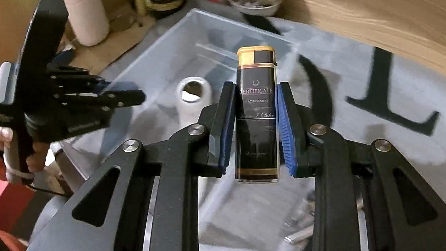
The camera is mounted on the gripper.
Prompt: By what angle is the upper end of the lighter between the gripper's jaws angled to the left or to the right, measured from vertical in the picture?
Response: 0 deg

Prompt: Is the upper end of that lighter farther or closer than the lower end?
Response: farther

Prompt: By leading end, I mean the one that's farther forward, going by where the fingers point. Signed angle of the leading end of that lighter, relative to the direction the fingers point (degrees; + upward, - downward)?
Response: 45

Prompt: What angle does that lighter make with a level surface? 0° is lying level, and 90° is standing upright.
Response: 20 deg

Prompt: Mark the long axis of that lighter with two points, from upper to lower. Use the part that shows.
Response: (255,46) and (256,182)

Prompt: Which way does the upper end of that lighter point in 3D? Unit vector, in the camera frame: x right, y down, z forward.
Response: [0.04, -0.99, 0.11]

